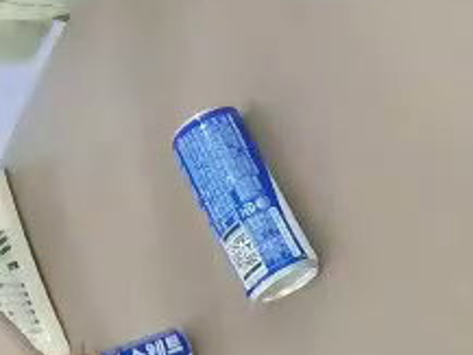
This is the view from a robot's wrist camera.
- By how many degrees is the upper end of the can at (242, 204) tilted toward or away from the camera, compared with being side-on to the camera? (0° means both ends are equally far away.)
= Away by 21 deg
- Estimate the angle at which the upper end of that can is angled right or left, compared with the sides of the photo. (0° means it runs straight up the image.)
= Left by 26 deg
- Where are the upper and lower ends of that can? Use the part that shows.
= (198, 113) and (288, 294)
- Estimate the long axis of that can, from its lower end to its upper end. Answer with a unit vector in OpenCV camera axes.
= (-0.43, -0.82, 0.39)
